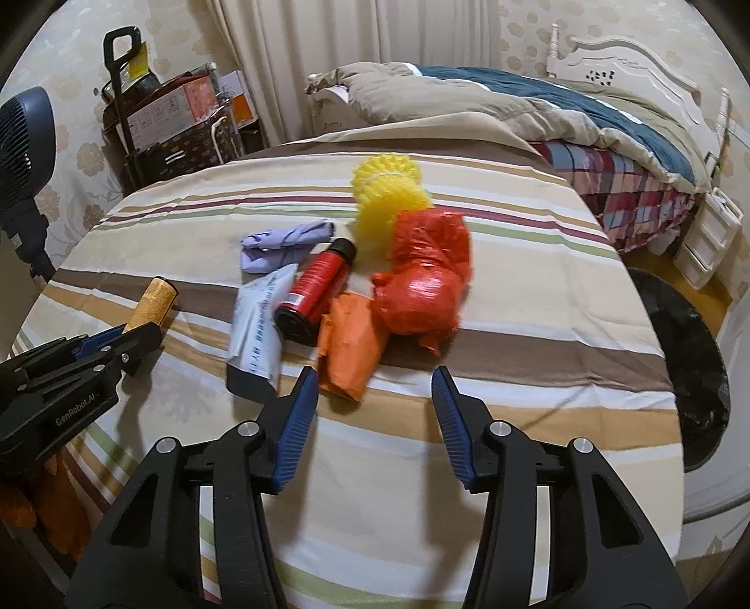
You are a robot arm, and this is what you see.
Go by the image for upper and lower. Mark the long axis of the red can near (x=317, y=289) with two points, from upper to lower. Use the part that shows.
(x=349, y=240) and (x=286, y=338)
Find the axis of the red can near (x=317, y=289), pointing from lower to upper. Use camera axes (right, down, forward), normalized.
[0.33, -0.72, 0.61]
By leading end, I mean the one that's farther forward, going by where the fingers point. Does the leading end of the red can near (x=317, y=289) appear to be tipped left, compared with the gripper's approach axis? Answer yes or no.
No.
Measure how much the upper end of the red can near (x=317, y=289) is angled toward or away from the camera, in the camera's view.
Away by 37°.
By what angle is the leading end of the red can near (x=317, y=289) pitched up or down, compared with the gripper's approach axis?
Up by 34°.
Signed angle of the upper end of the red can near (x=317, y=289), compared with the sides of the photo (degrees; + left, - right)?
-33
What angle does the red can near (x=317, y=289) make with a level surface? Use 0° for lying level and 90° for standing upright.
3°.
